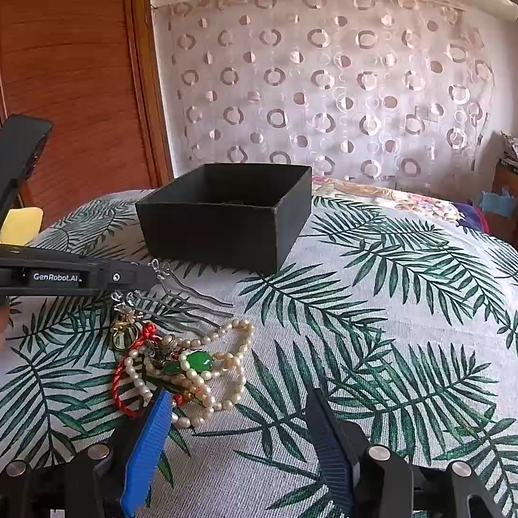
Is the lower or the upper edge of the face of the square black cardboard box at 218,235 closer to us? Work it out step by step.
Normal (right, down, forward): [-0.35, 0.53, -0.78]
Result: The upper edge.
